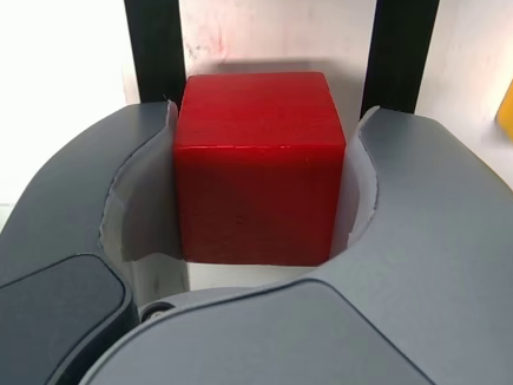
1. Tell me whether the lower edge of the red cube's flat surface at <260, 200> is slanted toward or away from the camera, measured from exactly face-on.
away
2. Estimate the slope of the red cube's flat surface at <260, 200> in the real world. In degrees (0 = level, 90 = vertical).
8 degrees
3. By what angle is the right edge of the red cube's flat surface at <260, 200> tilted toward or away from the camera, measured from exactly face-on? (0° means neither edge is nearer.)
2 degrees away
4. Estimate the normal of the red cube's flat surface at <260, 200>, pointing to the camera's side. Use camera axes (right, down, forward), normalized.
(0.02, 0.54, -0.84)
